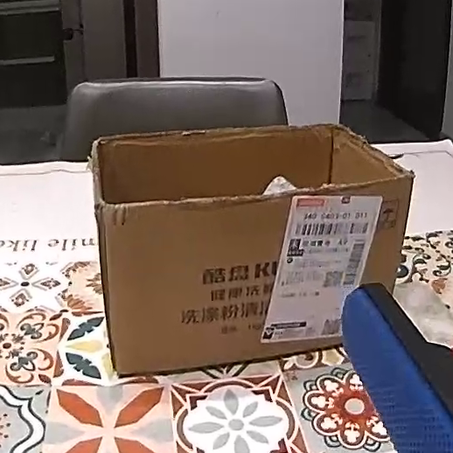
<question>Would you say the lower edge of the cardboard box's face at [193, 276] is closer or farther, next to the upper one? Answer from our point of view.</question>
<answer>farther</answer>
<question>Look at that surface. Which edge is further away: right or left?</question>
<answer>right</answer>
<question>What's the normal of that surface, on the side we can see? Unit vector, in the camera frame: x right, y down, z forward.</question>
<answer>x=0.23, y=0.46, z=-0.86</answer>
